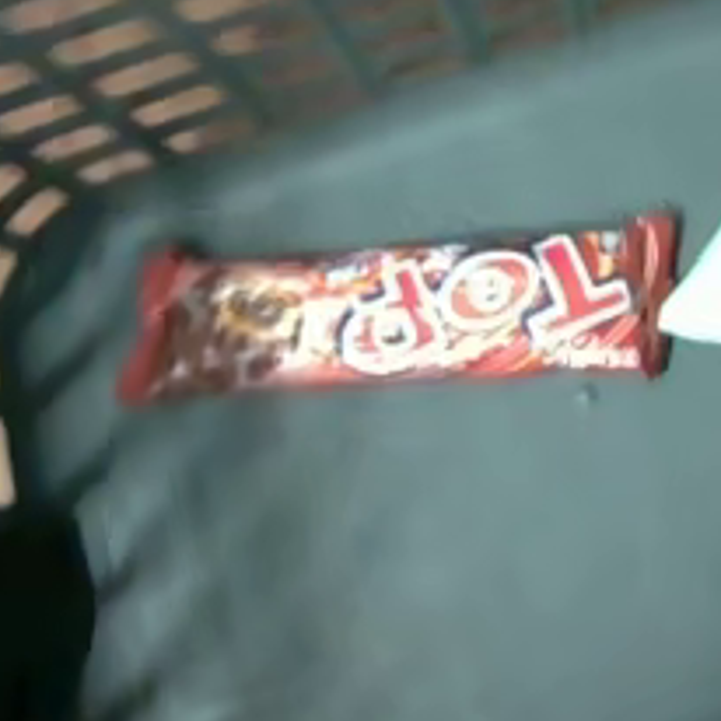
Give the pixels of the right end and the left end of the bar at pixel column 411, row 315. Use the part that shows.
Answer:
column 684, row 295 and column 115, row 336
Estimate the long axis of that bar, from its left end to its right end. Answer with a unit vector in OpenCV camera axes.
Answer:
(0.96, -0.05, -0.29)
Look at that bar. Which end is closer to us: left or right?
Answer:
Right.
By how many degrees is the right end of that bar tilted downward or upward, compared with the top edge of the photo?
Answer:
4° up.
